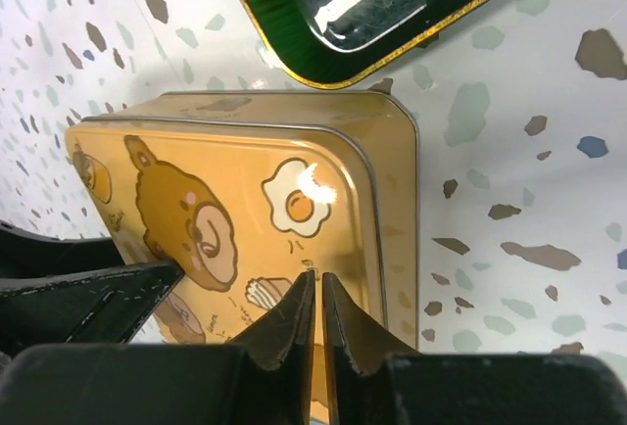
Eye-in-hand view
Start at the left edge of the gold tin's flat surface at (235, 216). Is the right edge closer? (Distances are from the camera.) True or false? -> True
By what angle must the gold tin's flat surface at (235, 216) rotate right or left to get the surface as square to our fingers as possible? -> Turn it 30° right
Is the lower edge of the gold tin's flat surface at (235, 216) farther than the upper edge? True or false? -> True
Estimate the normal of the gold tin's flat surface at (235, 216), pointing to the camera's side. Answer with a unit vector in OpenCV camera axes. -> [-0.51, 0.49, -0.71]
